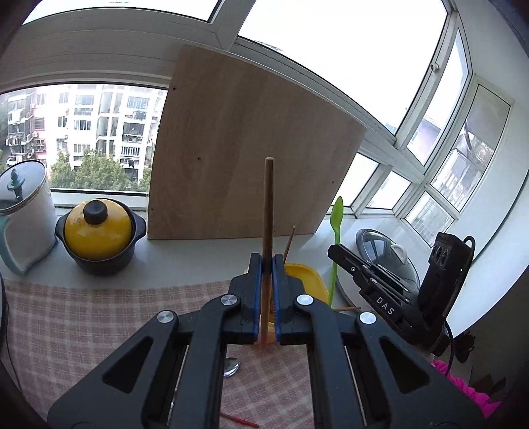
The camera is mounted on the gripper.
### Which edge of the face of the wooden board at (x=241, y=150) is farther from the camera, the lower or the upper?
lower

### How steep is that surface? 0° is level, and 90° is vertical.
83°

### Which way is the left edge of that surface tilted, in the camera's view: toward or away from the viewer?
toward

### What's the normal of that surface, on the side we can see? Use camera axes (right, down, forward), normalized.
x=0.46, y=0.57, z=-0.68

